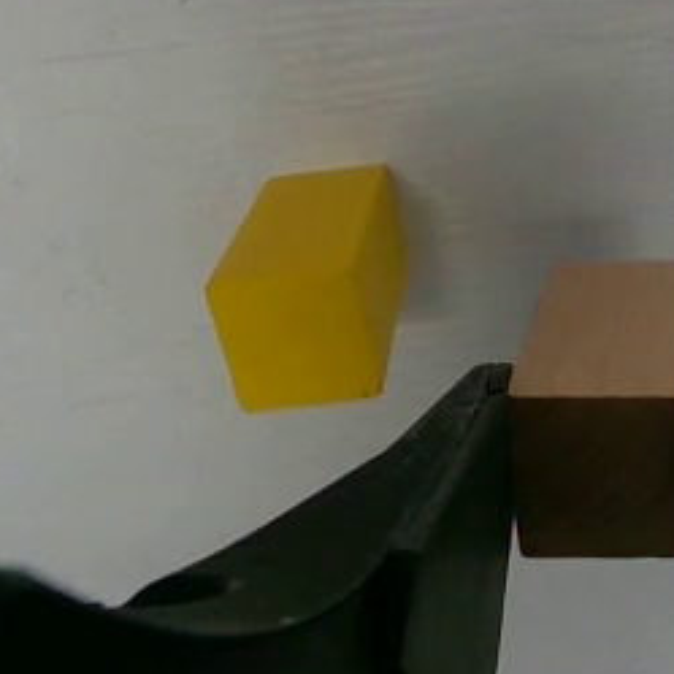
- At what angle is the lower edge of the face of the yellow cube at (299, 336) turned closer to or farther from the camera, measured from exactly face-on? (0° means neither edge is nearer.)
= 28° farther from the camera.
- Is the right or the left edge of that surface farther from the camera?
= The left edge.
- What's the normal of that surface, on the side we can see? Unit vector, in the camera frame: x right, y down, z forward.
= [-0.12, 0.46, -0.88]
